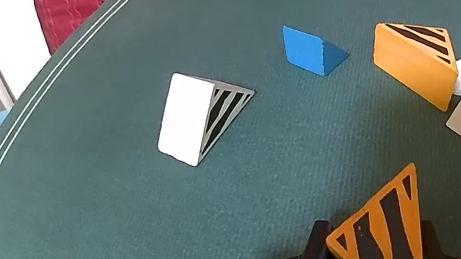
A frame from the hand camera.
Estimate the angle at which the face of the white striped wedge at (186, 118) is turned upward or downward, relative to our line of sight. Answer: 0°
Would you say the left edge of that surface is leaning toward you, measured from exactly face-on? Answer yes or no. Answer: No
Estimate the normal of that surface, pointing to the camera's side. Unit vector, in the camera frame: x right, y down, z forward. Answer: [-0.53, 0.03, -0.85]
